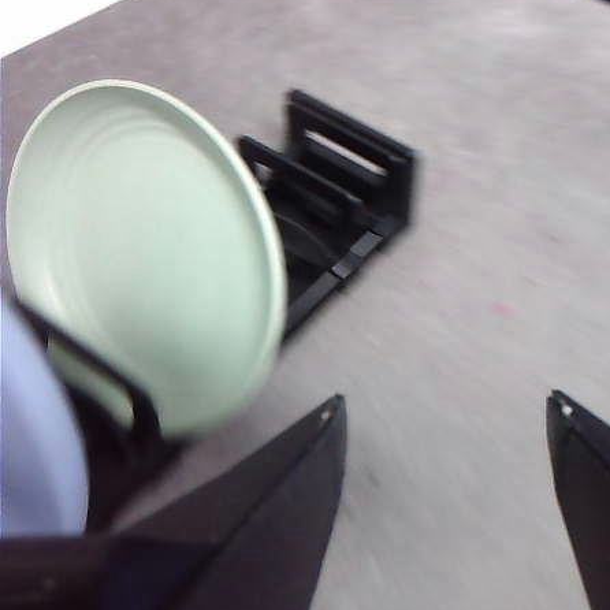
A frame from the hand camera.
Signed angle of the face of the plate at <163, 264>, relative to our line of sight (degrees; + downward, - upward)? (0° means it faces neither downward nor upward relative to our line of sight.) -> 12
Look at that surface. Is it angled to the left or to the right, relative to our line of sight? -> to the left
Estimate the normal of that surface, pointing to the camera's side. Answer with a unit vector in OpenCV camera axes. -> [-0.53, 0.21, -0.82]
